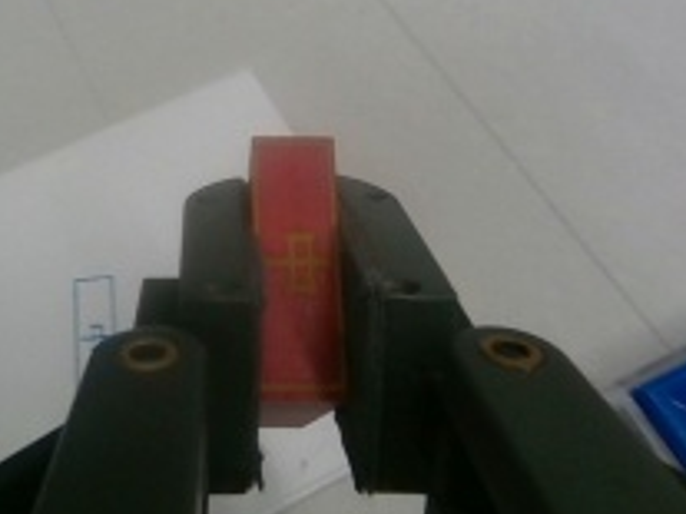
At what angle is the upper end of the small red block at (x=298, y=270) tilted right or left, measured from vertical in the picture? left by 4°
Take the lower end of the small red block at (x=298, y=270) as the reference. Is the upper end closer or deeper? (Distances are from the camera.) deeper
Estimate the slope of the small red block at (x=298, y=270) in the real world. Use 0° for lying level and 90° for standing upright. 7°
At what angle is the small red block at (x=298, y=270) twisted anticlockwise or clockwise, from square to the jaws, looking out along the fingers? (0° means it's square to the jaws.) anticlockwise by 2°
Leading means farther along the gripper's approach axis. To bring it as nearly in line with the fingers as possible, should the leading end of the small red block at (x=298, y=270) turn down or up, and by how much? turn it down by 50°
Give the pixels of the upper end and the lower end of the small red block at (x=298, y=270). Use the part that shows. (x=289, y=135) and (x=306, y=409)
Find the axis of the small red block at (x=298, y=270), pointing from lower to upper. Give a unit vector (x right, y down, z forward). x=-0.08, y=-0.95, z=0.30
